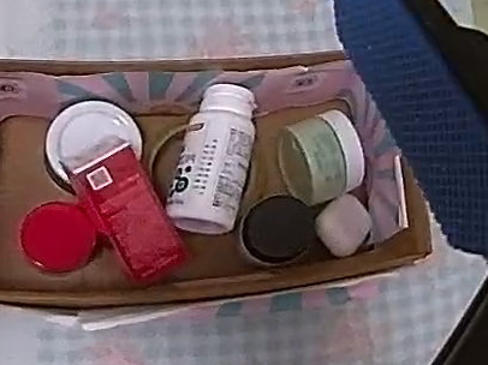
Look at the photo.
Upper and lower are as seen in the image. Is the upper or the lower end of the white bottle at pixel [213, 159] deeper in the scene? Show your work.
Ends: lower [193, 233]; upper [231, 84]
Axis, upper to lower (right, down, forward): x=-0.18, y=0.94, z=-0.30
Result: the upper end
